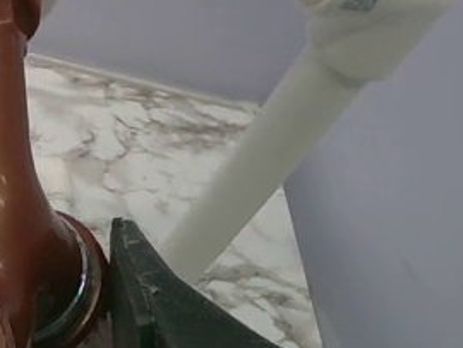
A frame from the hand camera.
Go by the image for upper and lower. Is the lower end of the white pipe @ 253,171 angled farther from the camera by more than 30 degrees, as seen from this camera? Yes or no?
Yes

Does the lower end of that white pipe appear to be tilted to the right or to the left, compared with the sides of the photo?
Left

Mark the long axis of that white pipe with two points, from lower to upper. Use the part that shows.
174,272 and 335,65

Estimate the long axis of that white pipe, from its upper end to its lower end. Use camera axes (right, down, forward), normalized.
(-0.45, 0.62, 0.65)

